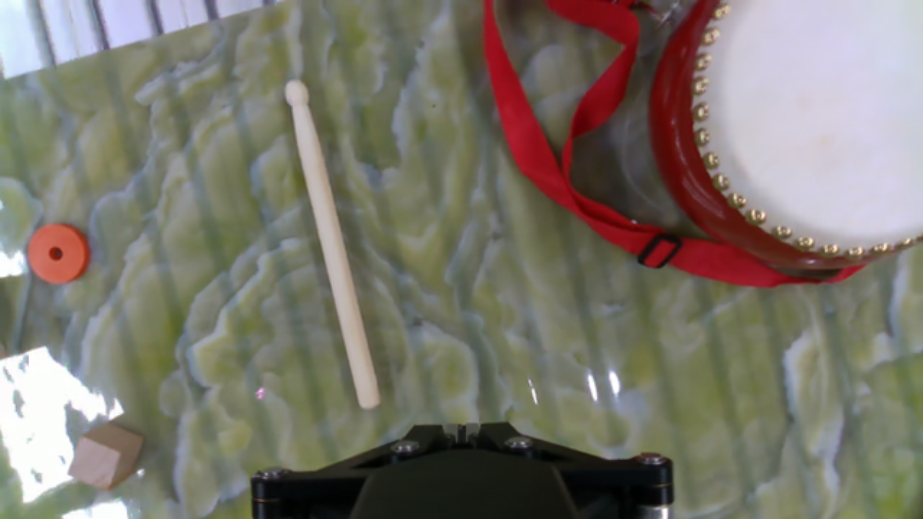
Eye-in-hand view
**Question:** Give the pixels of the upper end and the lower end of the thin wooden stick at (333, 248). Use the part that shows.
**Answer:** (293, 81) and (371, 408)

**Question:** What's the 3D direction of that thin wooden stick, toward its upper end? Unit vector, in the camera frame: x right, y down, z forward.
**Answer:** [-0.22, -0.97, -0.04]

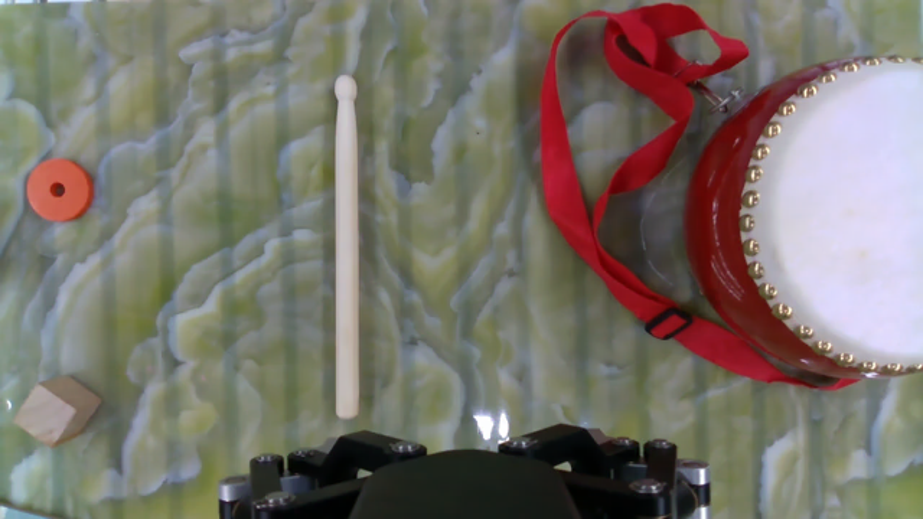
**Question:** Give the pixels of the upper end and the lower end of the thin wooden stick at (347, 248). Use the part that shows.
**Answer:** (346, 75) and (347, 418)

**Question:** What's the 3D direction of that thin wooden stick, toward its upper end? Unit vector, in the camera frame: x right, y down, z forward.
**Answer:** [0.00, -1.00, -0.01]

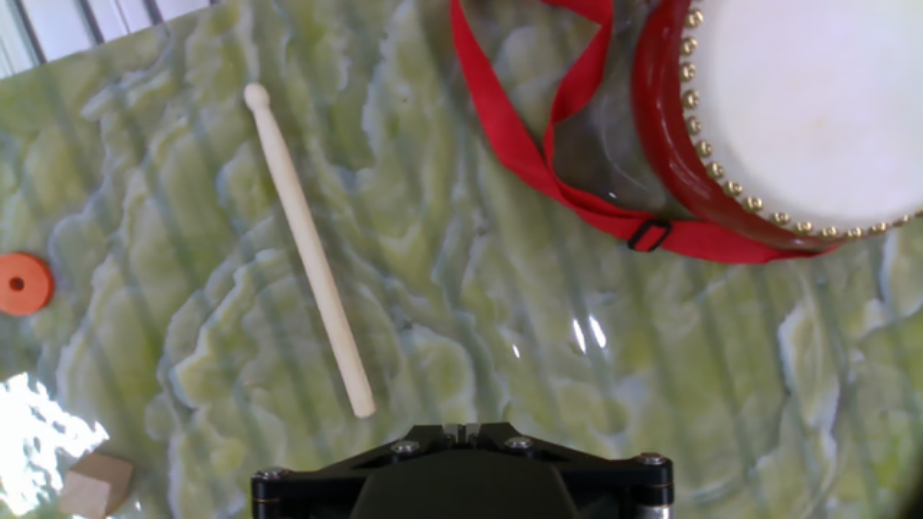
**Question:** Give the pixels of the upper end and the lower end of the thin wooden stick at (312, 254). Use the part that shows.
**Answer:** (252, 83) and (368, 415)

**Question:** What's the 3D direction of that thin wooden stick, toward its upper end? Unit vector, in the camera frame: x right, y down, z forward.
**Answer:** [-0.30, -0.95, -0.13]

